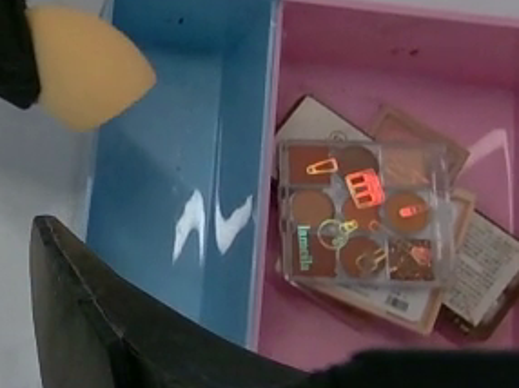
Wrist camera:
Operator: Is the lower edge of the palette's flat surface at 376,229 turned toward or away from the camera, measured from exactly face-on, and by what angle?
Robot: Toward by 8°.
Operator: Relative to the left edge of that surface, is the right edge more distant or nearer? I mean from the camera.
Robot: More distant.
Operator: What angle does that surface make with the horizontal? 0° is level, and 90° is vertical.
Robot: 3°.
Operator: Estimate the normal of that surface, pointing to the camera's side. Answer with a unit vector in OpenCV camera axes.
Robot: x=0.28, y=-0.16, z=-0.95
